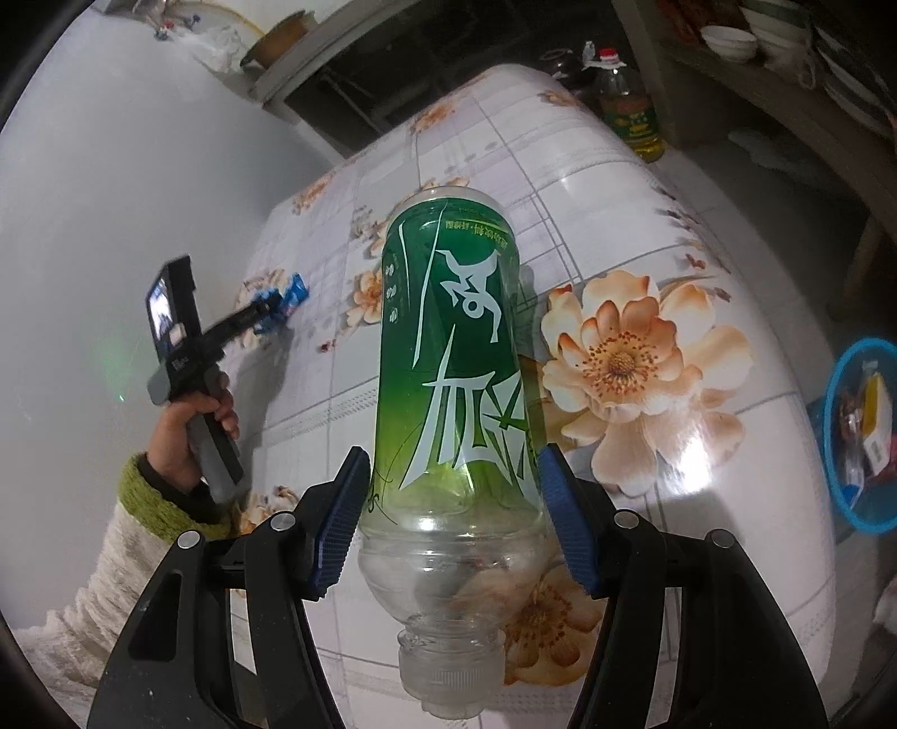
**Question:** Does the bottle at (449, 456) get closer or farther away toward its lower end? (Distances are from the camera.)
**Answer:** closer

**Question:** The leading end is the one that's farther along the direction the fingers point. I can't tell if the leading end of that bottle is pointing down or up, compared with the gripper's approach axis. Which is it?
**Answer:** up

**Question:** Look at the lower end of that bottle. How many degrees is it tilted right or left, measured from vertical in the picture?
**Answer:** 0 degrees

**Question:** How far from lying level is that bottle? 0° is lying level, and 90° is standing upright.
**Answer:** 6 degrees

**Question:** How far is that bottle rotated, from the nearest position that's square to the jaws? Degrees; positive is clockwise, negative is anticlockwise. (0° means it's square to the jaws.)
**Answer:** -1

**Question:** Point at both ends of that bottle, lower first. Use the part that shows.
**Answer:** (453, 719) and (449, 187)

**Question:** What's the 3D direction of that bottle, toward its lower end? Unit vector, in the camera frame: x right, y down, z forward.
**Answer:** [0.00, 0.93, -0.36]

